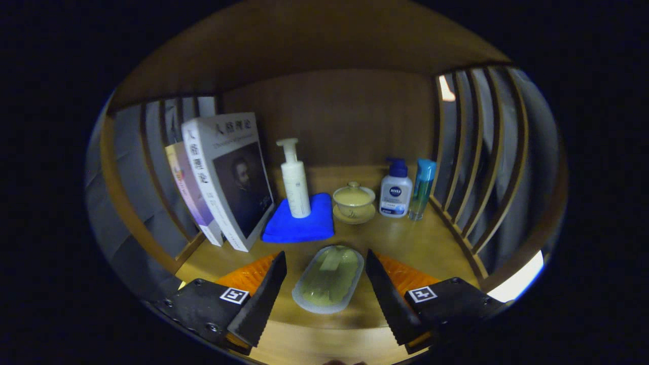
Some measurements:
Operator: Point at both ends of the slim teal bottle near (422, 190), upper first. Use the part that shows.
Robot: (428, 159) and (413, 220)
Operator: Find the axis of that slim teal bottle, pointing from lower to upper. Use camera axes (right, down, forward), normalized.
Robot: (-0.08, -0.90, -0.43)
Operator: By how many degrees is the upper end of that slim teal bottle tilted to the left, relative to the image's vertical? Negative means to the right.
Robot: -14
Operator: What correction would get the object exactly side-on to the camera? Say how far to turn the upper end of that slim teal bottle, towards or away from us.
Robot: turn it 27 degrees away from us
